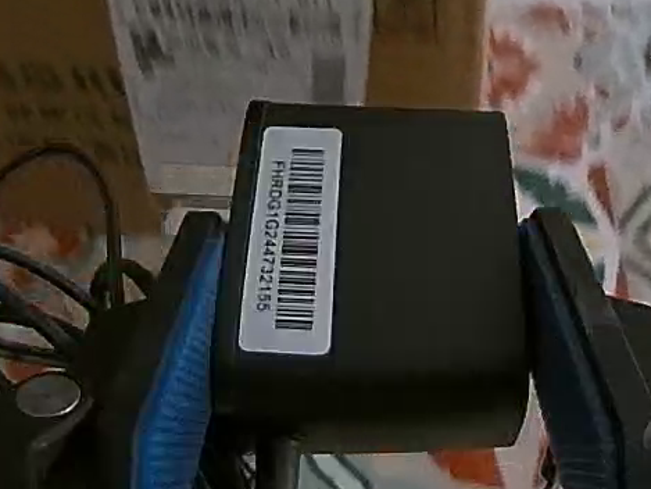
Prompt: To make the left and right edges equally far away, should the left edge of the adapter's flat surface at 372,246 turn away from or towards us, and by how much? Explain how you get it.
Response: Normal (right, down, forward): x=0.03, y=-0.53, z=-0.85
Result: turn it 5° away from us

